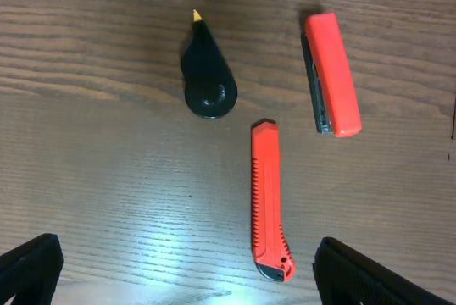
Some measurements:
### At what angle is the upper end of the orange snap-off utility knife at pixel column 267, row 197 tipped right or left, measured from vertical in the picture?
Left by 2°

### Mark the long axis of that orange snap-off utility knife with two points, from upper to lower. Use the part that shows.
column 264, row 122 and column 269, row 280

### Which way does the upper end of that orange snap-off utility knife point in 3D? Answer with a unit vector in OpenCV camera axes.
x=-0.04, y=-1.00, z=-0.01

